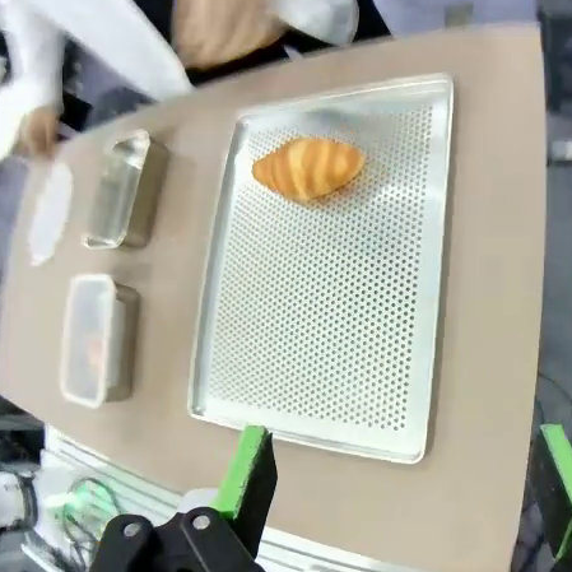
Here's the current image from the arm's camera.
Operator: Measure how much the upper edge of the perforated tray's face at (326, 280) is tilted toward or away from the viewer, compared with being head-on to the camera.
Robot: 13 deg away
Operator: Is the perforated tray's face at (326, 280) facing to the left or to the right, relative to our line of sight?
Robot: left
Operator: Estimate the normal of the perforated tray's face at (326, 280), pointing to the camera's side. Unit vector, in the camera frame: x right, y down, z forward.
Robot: (-0.56, -0.19, -0.81)
